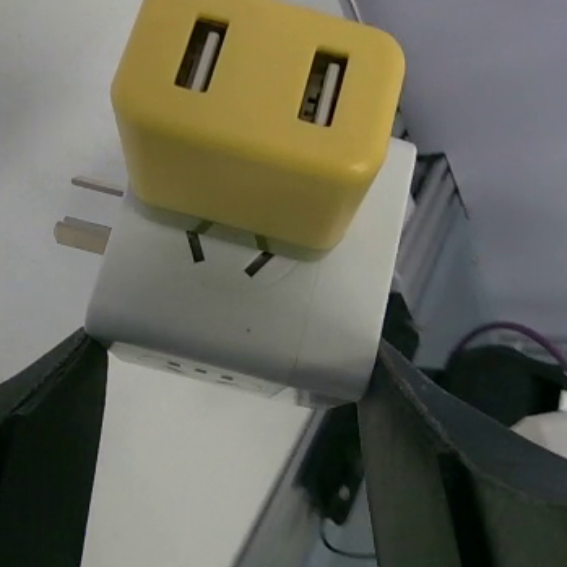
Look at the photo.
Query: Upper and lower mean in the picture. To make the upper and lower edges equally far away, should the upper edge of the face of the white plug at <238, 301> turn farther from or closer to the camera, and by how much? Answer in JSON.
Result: {"turn": "closer", "degrees": 4}
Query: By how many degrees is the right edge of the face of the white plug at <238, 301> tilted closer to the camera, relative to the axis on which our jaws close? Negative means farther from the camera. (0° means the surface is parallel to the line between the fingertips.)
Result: -3
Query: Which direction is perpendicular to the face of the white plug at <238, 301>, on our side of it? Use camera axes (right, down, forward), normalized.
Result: (0.09, -0.10, -0.99)
